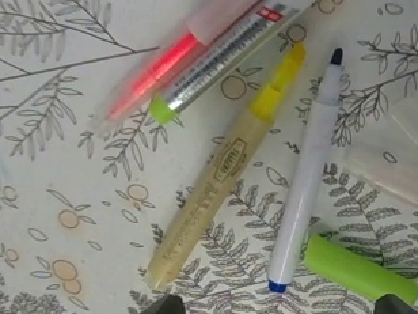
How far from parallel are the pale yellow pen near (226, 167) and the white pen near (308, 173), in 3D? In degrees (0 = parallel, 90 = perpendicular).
20 degrees.

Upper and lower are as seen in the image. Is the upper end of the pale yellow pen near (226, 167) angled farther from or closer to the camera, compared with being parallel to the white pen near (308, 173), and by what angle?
Closer by 2 degrees.

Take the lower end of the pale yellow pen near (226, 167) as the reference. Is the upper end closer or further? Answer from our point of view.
Closer.

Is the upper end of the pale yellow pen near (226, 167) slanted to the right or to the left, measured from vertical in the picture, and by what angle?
Right by 33 degrees.

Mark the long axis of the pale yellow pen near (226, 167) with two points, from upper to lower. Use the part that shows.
(305, 46) and (149, 287)

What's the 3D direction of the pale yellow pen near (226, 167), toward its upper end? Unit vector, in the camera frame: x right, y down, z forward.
(0.49, -0.78, -0.38)

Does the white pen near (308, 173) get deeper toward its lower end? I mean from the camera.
Yep.

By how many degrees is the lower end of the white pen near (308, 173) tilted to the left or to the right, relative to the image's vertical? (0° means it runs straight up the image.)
Left by 15 degrees.

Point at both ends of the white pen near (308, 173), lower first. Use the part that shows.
(277, 292) and (340, 49)

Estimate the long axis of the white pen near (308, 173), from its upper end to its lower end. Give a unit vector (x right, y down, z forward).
(-0.17, 0.93, 0.34)

